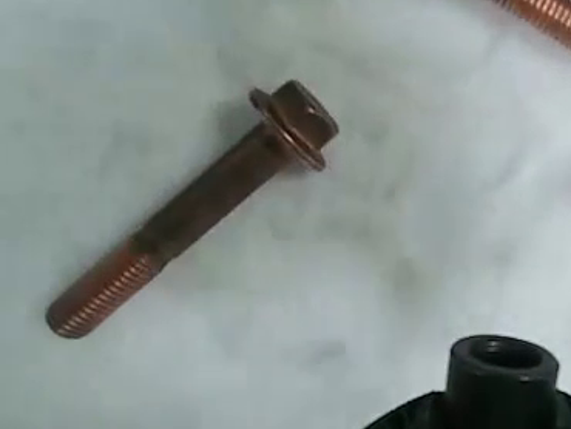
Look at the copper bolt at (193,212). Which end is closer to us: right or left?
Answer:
right
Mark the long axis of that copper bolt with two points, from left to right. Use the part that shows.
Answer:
(55,333) and (319,102)
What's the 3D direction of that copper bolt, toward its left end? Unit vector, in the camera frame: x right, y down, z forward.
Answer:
(-0.72, 0.64, 0.26)
